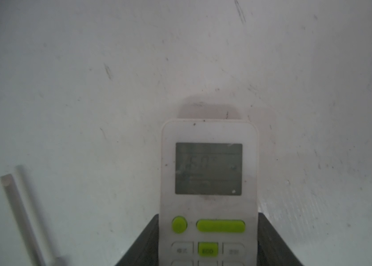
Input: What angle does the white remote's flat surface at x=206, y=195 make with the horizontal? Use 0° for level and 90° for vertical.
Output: 4 deg
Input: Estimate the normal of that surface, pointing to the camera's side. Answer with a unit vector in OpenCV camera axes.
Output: (-0.13, -0.11, -0.99)
